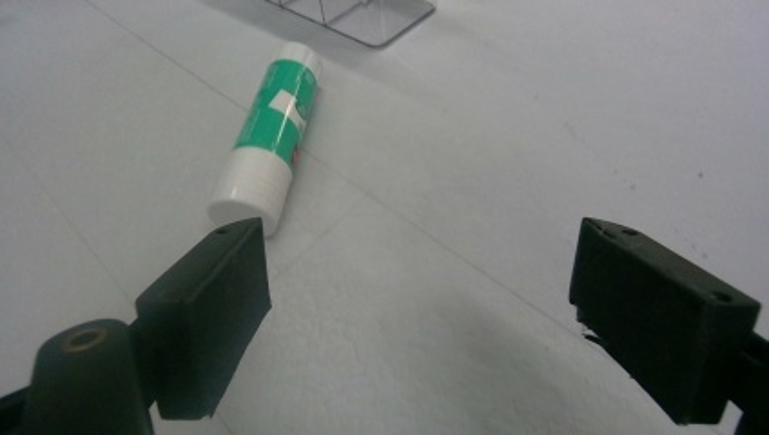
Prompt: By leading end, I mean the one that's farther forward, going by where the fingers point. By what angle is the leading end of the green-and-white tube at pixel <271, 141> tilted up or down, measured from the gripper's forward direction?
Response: up by 38°

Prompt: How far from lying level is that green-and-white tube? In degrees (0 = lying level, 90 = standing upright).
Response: 0°

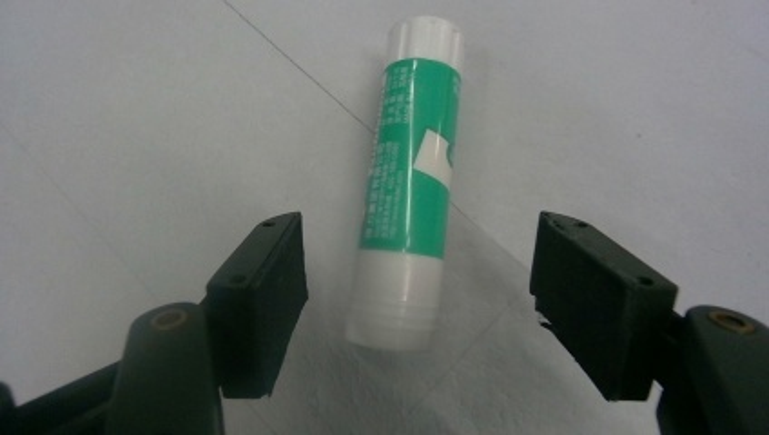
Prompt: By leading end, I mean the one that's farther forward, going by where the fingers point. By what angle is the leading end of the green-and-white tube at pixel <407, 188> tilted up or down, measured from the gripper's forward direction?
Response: up by 63°

